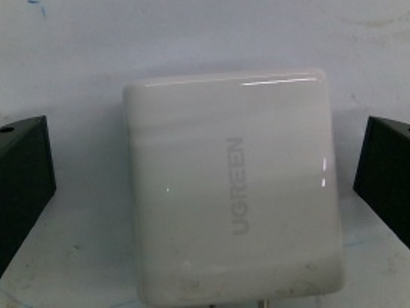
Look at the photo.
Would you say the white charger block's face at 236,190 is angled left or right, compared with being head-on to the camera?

right

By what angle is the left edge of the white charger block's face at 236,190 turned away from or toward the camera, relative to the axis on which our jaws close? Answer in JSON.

{"direction": "none", "degrees": 0}

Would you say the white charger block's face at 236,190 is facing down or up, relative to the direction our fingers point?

up

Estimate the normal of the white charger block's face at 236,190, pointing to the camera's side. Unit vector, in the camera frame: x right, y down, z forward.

x=0.09, y=0.02, z=-1.00

